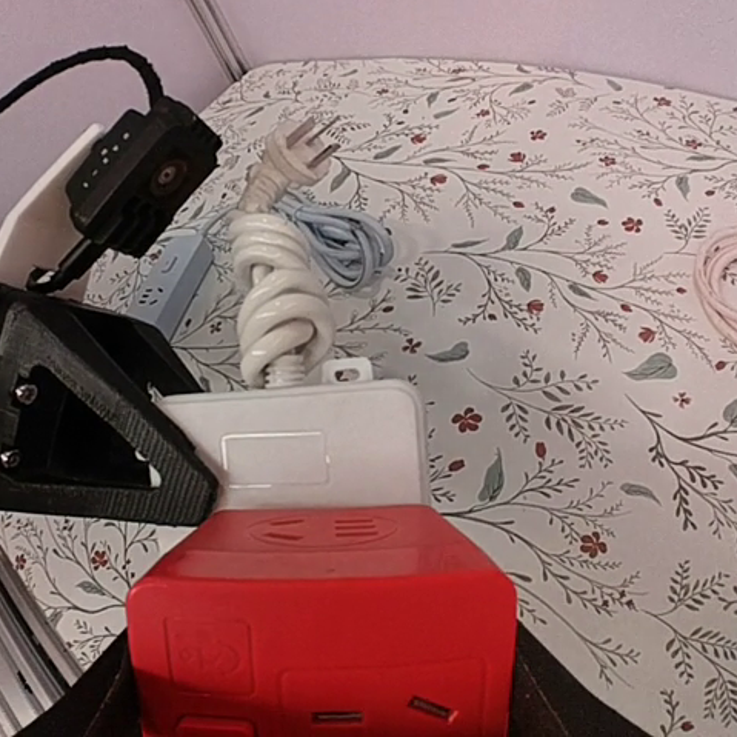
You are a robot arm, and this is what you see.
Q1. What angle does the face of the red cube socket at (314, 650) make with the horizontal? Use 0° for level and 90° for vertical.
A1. 37°

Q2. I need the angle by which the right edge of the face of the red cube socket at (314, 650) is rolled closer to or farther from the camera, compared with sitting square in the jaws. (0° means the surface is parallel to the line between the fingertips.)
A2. 0°

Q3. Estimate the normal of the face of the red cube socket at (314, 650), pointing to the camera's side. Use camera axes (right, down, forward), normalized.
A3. [0.09, -0.06, -0.99]

